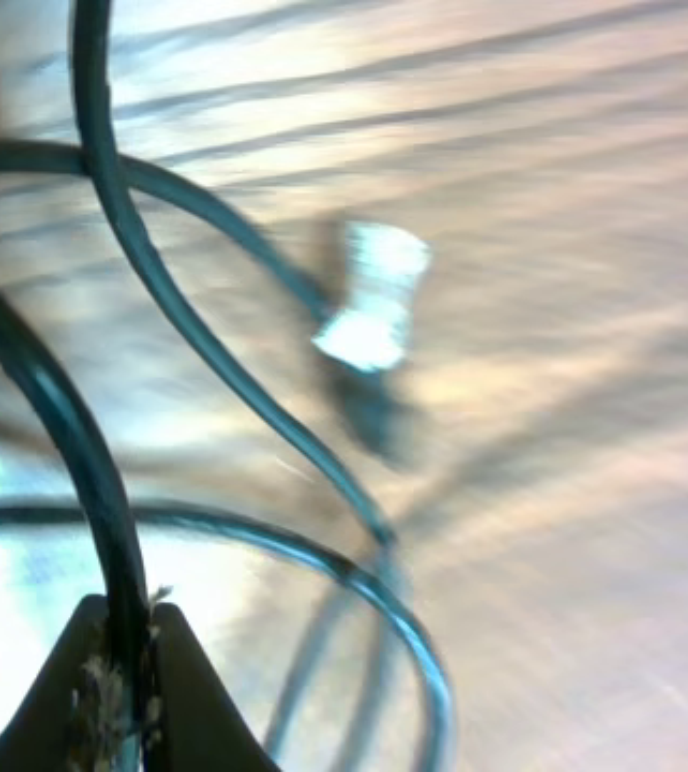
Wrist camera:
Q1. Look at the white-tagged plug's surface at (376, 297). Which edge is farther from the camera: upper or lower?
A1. Lower.

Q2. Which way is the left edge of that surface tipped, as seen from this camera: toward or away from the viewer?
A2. Toward.

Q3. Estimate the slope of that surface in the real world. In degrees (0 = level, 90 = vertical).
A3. 0 degrees.

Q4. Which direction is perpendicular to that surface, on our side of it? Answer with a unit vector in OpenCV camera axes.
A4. [0.53, 0.42, -0.74]

